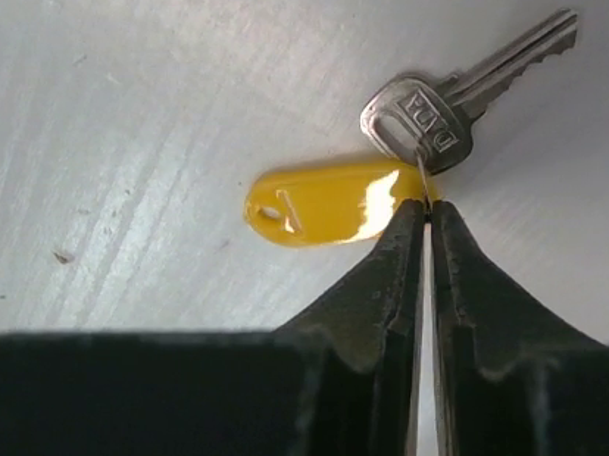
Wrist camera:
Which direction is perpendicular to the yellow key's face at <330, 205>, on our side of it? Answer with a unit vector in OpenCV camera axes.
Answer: (-0.22, 0.63, -0.74)
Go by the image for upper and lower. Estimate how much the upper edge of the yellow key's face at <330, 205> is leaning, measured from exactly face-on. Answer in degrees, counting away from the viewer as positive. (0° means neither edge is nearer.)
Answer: -38
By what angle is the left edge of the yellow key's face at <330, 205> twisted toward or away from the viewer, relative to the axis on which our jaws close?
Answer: away by 4°
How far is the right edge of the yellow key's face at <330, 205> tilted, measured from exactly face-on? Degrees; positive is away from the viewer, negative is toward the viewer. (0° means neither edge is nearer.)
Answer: -14
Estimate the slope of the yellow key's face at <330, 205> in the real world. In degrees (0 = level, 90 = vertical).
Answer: 2°
